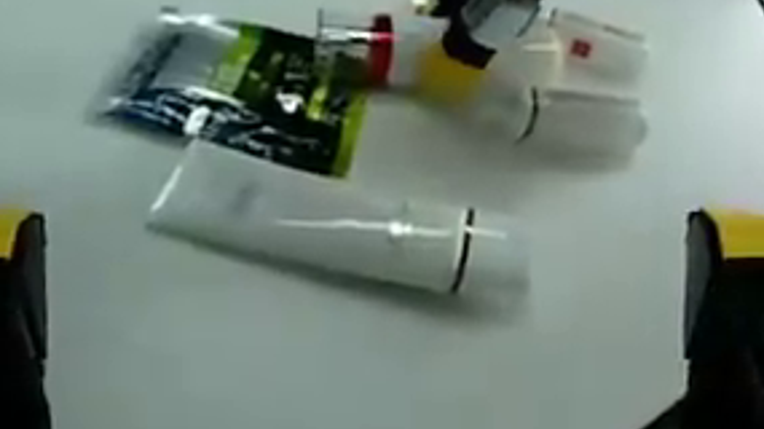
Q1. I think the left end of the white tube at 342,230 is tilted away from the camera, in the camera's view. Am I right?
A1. yes

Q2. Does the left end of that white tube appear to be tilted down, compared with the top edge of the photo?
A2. no

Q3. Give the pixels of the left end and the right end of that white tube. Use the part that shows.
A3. 160,175 and 529,265

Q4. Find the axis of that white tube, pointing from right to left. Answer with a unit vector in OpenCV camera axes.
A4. (-0.96, -0.21, 0.19)

